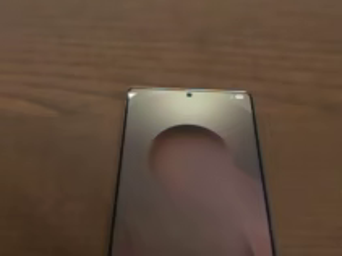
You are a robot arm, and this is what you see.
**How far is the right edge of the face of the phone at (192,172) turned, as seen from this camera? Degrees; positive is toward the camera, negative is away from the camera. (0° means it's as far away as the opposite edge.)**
-3

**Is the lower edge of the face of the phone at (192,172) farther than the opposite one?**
No

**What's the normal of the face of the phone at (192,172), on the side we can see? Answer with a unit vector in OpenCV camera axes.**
[0.02, -0.65, -0.76]

